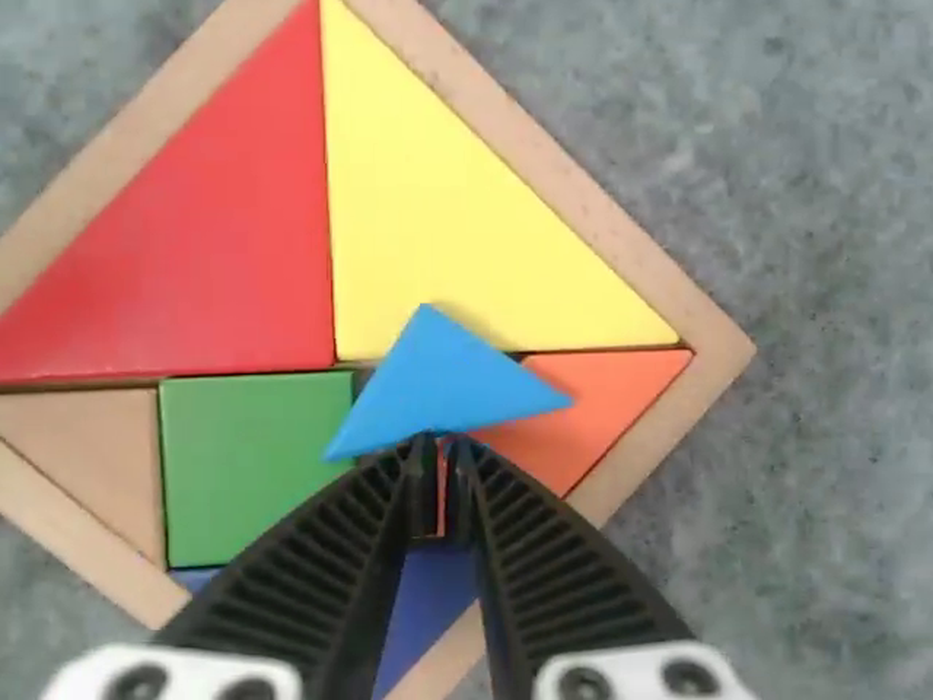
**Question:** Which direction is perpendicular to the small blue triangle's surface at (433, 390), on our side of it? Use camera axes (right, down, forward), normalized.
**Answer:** (0.10, 0.10, -0.99)

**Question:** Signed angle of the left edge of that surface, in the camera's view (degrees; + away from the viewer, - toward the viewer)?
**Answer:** -3

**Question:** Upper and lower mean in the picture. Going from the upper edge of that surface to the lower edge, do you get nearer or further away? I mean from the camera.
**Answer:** further away

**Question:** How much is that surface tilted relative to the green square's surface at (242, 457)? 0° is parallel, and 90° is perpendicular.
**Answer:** 1°

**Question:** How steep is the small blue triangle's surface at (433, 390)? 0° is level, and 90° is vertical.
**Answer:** 1°

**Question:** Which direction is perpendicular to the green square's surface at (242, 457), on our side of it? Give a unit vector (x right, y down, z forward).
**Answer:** (0.11, 0.09, -0.99)

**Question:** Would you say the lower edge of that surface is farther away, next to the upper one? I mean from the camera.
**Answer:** yes

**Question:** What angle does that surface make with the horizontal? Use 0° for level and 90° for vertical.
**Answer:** 0°

